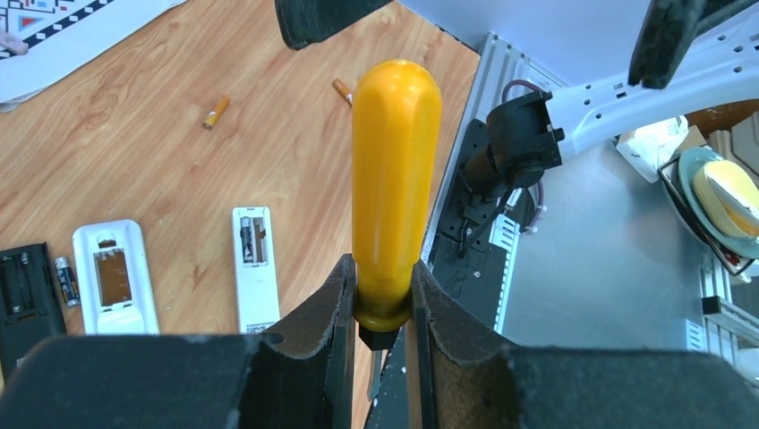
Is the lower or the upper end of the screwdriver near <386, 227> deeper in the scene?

the lower end

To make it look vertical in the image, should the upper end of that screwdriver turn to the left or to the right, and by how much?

turn it 4 degrees to the left

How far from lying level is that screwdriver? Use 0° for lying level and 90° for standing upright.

59 degrees

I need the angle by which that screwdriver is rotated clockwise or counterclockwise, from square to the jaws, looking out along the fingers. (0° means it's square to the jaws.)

2 degrees clockwise

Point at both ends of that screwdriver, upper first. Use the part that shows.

<399, 59> and <373, 399>

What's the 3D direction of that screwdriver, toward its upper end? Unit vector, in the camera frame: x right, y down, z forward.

[0.04, -0.73, -0.68]

